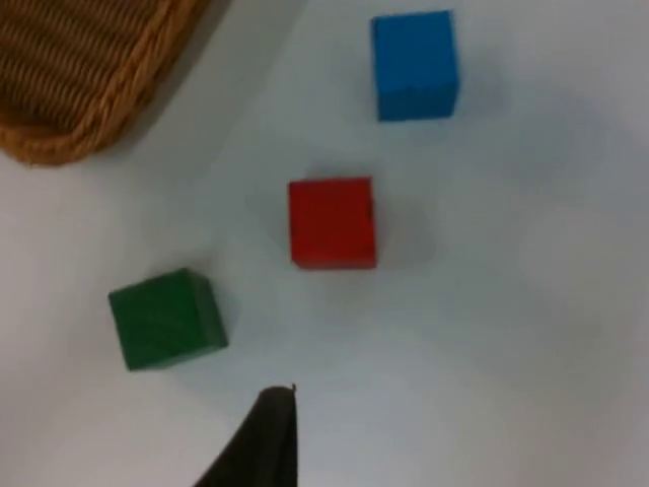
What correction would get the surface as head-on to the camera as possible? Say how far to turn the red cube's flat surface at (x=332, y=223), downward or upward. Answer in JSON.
{"turn": "down", "degrees": 14}
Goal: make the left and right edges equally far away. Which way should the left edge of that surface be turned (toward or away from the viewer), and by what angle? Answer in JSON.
{"turn": "toward", "degrees": 5}
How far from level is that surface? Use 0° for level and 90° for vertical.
0 degrees.
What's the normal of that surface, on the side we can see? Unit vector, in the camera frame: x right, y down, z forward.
(-0.10, -0.20, -0.97)
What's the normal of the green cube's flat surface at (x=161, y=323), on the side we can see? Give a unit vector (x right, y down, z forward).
(-0.09, -0.20, -0.98)
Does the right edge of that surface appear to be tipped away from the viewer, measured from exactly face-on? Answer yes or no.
No.
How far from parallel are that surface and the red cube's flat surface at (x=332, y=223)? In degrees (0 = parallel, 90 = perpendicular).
0 degrees.
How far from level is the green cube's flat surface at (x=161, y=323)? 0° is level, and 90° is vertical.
0 degrees.
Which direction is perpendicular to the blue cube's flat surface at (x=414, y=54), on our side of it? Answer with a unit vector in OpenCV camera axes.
(-0.09, -0.22, -0.97)
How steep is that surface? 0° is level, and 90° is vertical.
1 degree.
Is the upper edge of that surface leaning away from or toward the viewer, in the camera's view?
Away.
